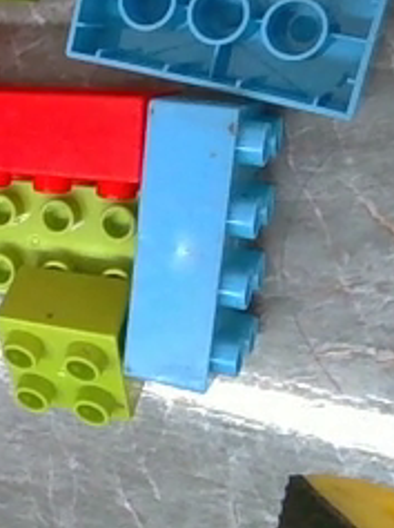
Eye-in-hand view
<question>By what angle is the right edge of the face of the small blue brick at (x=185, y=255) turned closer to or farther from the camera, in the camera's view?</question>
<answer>closer to the camera by 15 degrees</answer>
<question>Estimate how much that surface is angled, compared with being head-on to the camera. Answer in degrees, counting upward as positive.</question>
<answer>-13</answer>
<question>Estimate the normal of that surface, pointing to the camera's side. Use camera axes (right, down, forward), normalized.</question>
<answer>(-0.23, 0.23, -0.94)</answer>
